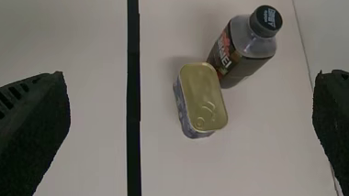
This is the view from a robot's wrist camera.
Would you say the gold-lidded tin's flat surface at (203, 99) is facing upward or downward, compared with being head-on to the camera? Upward
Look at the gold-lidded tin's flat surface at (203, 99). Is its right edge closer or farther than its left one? Farther
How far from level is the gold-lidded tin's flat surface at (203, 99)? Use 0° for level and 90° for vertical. 4 deg
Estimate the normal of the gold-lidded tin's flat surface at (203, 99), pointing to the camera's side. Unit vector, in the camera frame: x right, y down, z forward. [0.18, -0.33, -0.93]
